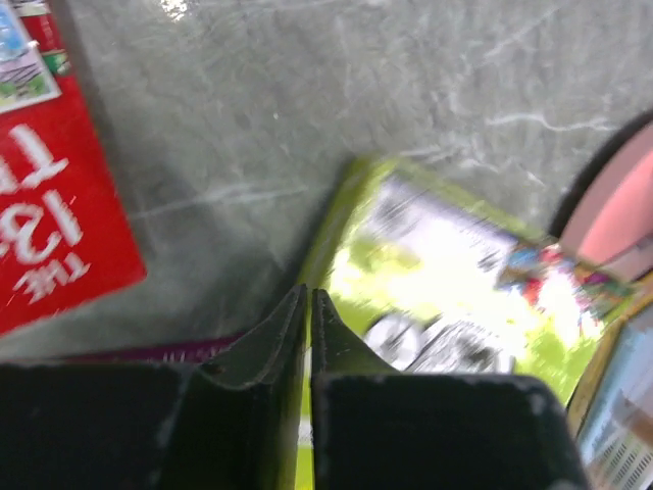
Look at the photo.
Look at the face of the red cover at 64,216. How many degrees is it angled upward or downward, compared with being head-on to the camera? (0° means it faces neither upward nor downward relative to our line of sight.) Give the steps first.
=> Normal (right, down, forward): x=0.57, y=0.44, z=-0.70
Result: down by 23°
